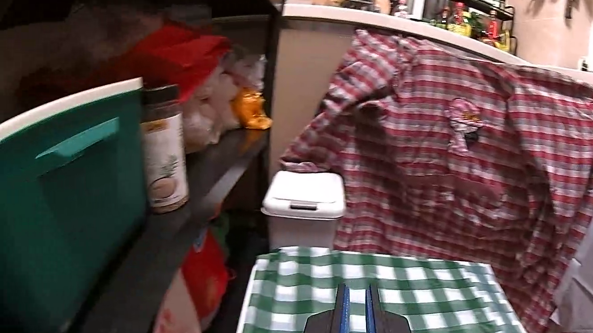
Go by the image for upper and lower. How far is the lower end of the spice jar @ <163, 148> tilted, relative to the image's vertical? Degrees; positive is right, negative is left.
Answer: 5
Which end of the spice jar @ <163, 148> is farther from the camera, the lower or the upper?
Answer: lower
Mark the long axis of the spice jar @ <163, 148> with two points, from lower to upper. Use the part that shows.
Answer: <172, 211> and <160, 85>
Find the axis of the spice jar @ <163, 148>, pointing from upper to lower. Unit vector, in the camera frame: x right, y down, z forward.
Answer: (-0.03, 0.95, 0.31)
